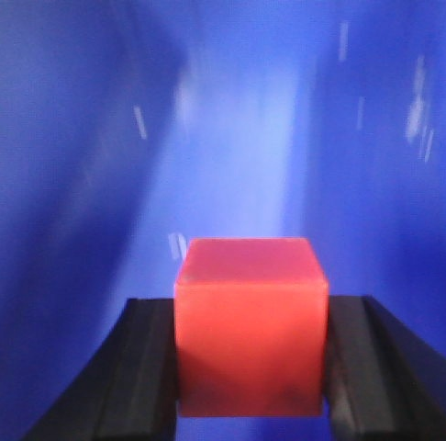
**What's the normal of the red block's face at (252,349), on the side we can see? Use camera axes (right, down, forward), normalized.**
x=-0.02, y=0.33, z=-0.94

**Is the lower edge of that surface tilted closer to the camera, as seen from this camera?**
No

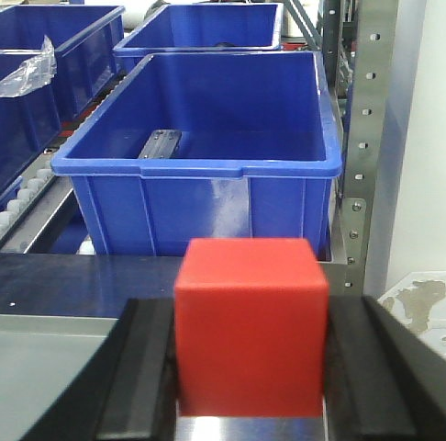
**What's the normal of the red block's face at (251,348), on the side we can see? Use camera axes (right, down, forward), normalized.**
x=0.07, y=0.47, z=-0.88

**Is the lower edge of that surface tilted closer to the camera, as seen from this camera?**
No

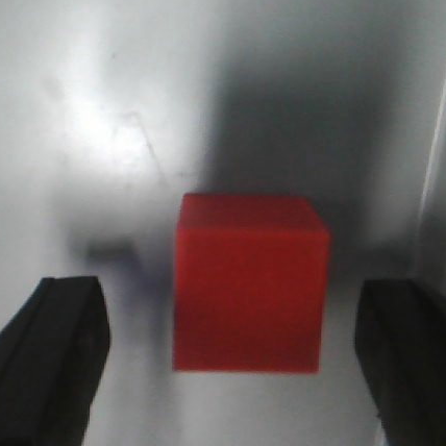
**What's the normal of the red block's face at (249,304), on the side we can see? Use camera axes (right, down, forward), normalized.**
x=-0.01, y=0.23, z=-0.97

